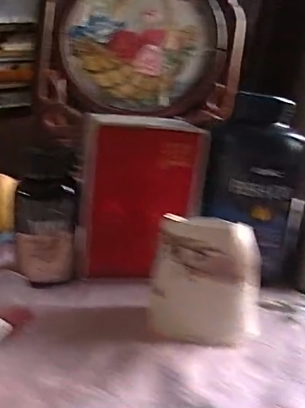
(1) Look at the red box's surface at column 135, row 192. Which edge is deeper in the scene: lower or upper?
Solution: the lower edge
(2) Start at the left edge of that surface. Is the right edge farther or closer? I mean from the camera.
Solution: farther
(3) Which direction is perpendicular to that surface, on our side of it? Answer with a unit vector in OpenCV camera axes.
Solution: [0.20, 0.26, -0.94]
